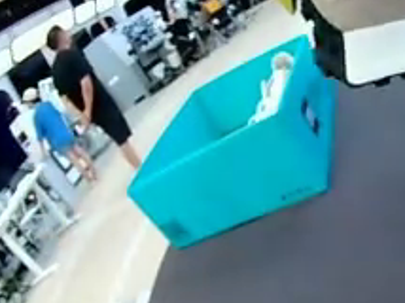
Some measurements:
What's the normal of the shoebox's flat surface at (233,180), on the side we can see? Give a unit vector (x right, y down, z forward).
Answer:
(-0.26, 0.56, -0.79)
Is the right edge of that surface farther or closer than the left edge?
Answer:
Closer
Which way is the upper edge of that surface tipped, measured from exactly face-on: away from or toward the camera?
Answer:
Toward
